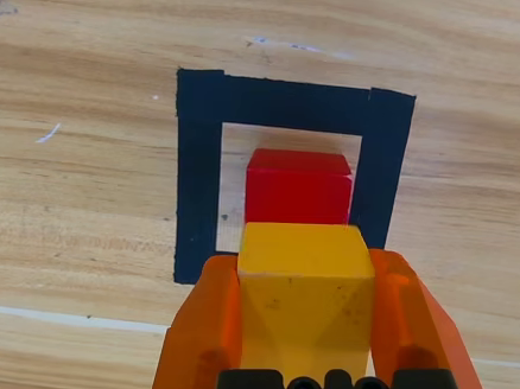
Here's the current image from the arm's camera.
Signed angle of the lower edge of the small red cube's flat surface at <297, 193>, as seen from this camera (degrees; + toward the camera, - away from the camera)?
-17
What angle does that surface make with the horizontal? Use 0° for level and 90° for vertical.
1°
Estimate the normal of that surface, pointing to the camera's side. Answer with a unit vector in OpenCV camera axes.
x=-0.10, y=0.30, z=-0.95
